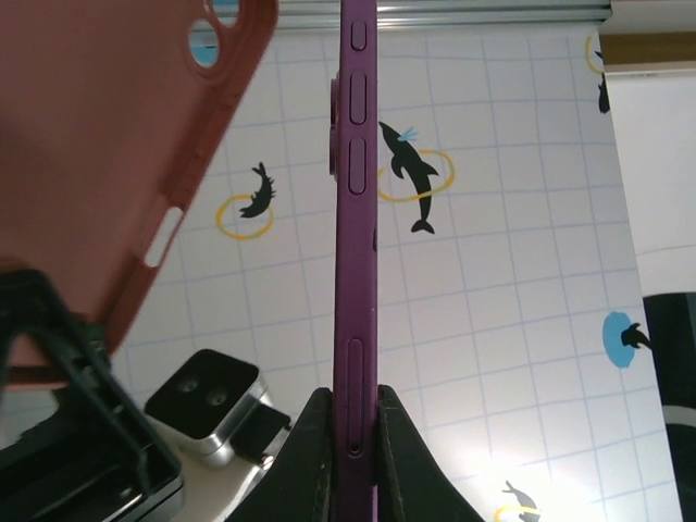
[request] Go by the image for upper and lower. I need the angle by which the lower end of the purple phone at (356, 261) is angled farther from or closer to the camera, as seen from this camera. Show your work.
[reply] Ends: lower (354, 521); upper (357, 0)
Axis, upper to lower (right, down, forward): x=-0.01, y=0.99, z=-0.13
Result: 10 degrees closer.
